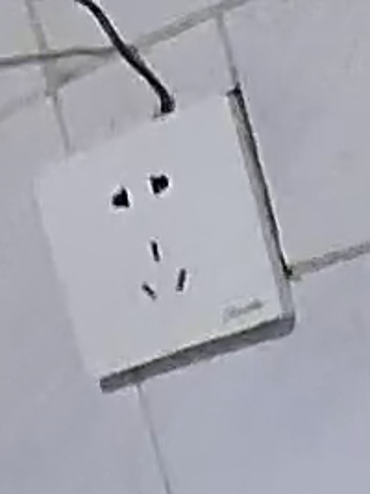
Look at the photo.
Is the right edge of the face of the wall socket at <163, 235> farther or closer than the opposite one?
closer

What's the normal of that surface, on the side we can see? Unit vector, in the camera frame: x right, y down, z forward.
[-0.55, 0.01, -0.83]

